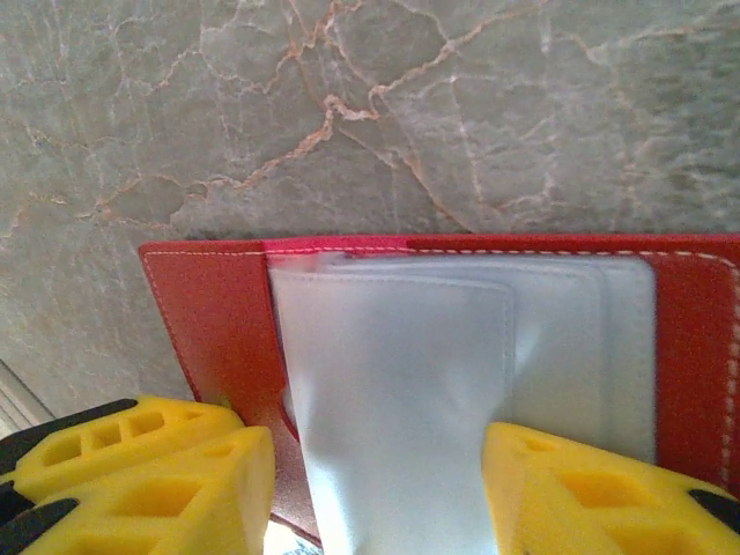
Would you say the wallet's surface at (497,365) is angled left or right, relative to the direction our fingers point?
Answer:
Left
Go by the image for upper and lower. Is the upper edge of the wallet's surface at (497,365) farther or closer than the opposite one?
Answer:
Closer
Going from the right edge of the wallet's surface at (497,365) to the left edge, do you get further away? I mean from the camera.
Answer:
Yes
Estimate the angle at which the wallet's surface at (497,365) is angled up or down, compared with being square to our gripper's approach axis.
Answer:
5 degrees up
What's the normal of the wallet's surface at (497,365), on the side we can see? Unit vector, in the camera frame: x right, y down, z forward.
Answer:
x=-0.54, y=0.31, z=-0.78
